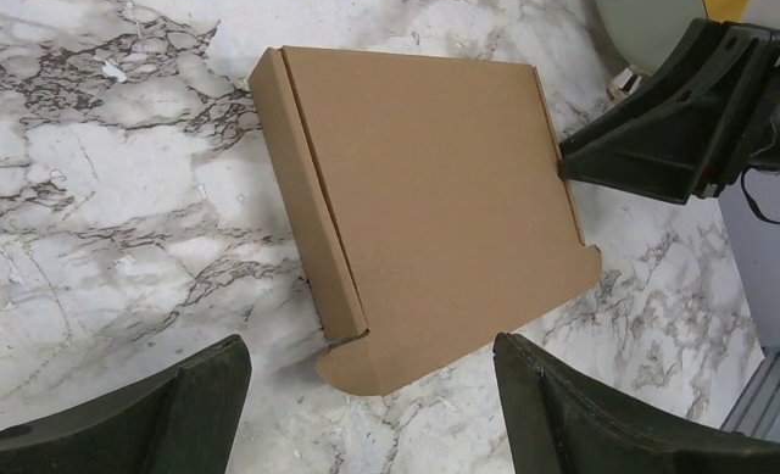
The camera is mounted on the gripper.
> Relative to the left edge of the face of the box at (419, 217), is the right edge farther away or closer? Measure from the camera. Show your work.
Normal (right, down, forward): [0.59, -0.23, -0.77]
Result: Farther away
